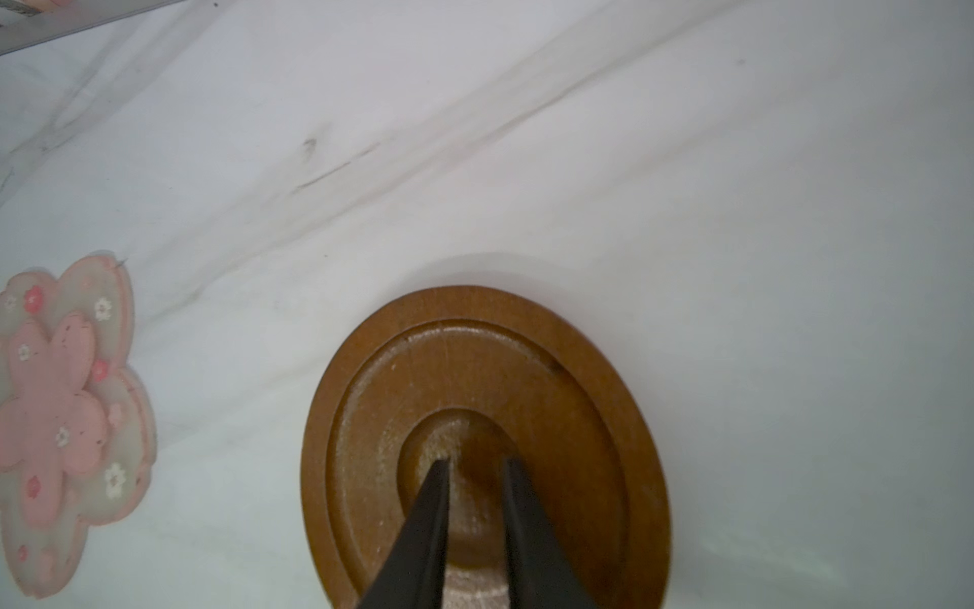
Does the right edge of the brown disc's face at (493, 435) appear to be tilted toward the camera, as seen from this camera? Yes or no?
Yes
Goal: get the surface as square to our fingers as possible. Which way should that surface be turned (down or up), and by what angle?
Turn it 31 deg down
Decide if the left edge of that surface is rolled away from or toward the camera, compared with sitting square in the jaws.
Away
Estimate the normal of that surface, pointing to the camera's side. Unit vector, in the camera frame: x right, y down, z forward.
(-0.22, -0.04, -0.98)
